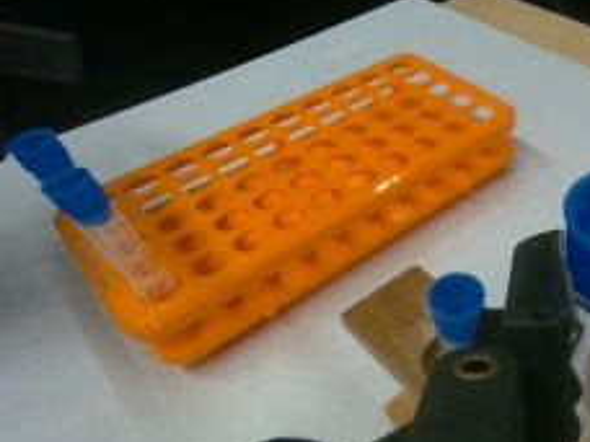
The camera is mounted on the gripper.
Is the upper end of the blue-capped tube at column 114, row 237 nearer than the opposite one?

yes

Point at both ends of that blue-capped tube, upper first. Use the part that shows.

column 58, row 172 and column 165, row 297

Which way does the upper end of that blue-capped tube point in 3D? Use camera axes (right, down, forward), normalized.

(-0.26, -0.66, -0.70)

